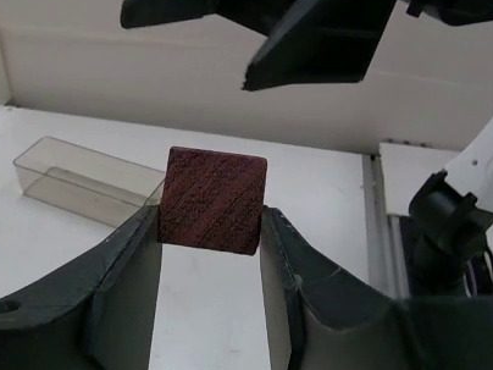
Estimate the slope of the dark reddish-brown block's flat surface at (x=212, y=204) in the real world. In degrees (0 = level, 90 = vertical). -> 39 degrees
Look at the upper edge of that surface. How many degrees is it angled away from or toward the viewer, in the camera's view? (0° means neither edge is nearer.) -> Away by 9 degrees
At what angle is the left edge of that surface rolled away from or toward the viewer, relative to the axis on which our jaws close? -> 0 degrees
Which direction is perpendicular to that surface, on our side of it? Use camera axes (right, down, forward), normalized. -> (0.03, -0.19, -0.98)
